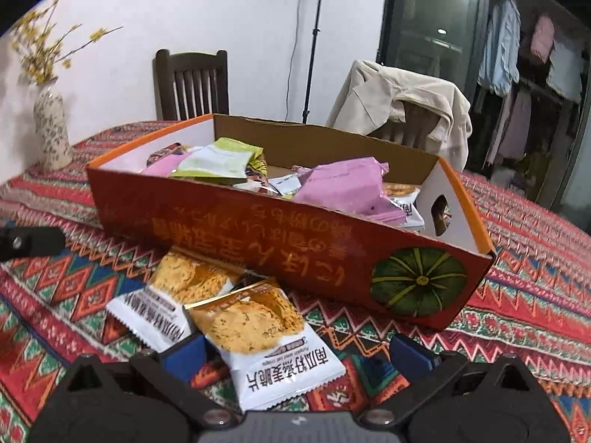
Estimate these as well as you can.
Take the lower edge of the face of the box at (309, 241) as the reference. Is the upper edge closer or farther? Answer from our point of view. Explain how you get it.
Normal (right, down, forward): x=-0.31, y=0.51, z=-0.80
Result: closer

